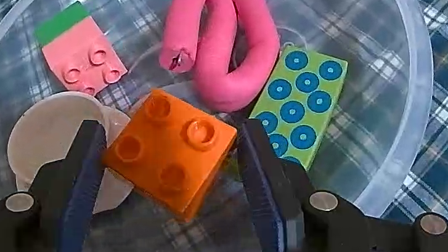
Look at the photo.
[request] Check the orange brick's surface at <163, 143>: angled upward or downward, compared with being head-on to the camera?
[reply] Up.
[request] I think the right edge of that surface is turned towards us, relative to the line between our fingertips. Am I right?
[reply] Yes.
